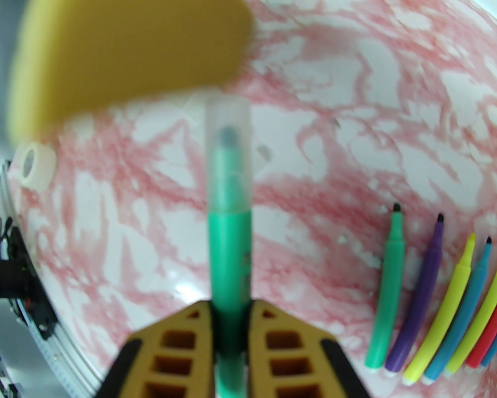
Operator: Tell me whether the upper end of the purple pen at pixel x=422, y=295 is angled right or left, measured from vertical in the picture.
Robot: right
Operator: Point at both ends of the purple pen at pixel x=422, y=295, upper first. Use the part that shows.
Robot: x=441, y=213 and x=390, y=371
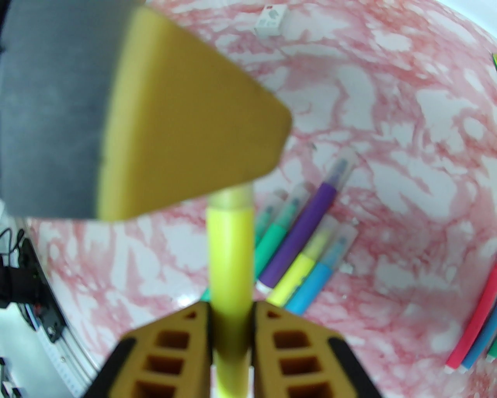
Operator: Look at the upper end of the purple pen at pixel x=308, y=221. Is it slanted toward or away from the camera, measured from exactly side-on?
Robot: away from the camera
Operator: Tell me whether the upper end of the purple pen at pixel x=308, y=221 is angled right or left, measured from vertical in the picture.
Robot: right
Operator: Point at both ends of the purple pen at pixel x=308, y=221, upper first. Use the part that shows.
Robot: x=351, y=149 and x=259, y=290
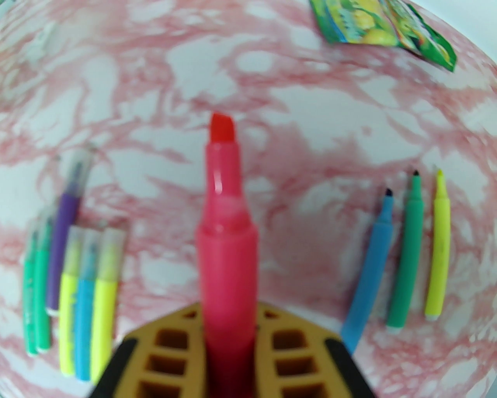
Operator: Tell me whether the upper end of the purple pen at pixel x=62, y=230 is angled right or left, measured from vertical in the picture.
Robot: right
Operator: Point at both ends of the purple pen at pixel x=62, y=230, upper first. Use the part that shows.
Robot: x=88, y=147 and x=49, y=315
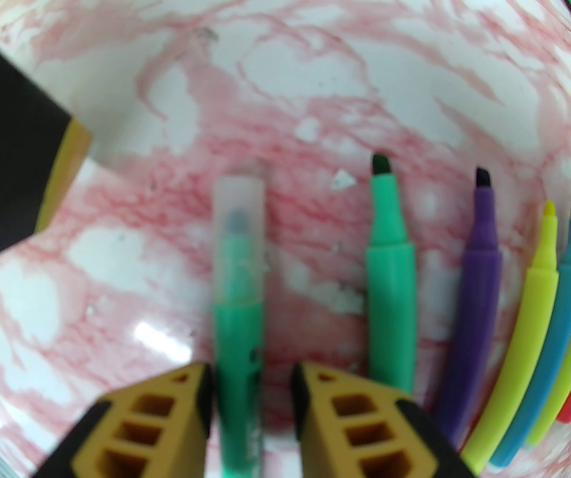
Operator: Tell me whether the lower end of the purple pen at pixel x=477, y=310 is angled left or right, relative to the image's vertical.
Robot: left
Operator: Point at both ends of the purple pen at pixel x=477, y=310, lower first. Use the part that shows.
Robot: x=439, y=445 and x=482, y=167
